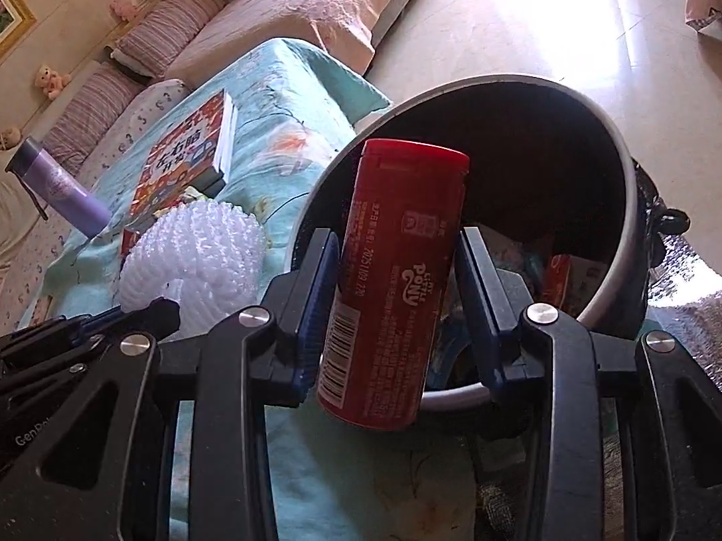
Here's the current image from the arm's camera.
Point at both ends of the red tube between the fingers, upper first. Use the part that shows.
x=418, y=141 and x=363, y=428
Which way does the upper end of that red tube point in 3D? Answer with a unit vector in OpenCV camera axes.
x=0.18, y=-0.96, z=-0.20
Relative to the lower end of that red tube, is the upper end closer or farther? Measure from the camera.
Closer
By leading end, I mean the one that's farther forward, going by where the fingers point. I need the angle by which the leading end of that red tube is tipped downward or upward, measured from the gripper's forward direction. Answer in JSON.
{"direction": "up", "degrees": 67}
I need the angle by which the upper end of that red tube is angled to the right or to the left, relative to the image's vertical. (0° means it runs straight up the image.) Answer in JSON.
{"direction": "right", "degrees": 11}
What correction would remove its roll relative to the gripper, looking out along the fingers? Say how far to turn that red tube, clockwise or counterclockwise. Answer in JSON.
{"turn": "CCW", "degrees": 11}
